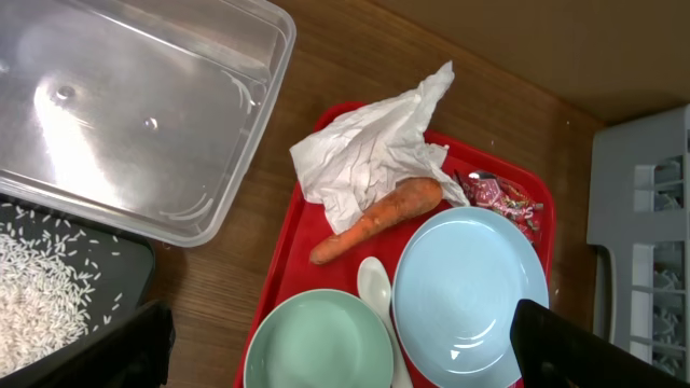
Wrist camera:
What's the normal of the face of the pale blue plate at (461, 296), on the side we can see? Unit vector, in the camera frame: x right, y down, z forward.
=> (0.30, -0.17, -0.94)
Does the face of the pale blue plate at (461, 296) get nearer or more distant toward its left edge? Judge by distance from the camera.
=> nearer
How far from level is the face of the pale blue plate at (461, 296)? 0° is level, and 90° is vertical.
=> 2 degrees
